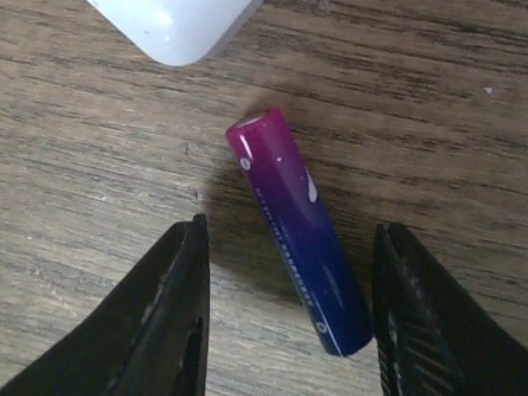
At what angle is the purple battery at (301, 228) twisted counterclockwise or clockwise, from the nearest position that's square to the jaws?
25 degrees counterclockwise
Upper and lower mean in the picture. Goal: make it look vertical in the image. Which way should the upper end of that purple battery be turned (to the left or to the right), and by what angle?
turn it 24 degrees to the right
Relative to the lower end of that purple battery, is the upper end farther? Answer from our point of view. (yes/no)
no
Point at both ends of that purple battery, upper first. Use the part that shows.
(251, 117) and (356, 351)
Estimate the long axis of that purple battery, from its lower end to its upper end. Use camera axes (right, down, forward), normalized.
[-0.41, -0.87, -0.26]
